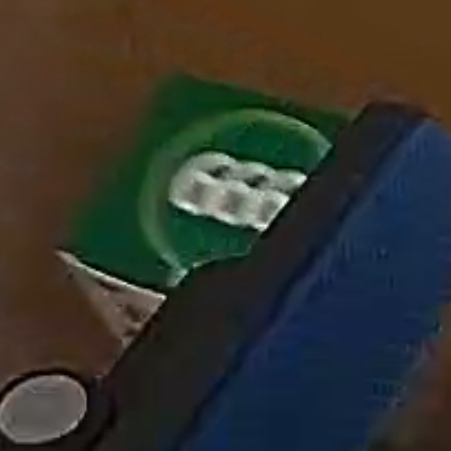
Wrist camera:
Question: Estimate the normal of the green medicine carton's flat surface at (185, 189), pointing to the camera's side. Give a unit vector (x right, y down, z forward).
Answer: x=-0.33, y=-0.60, z=-0.73

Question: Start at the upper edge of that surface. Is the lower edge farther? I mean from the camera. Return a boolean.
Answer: false

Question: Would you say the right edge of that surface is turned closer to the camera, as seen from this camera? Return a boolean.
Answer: true

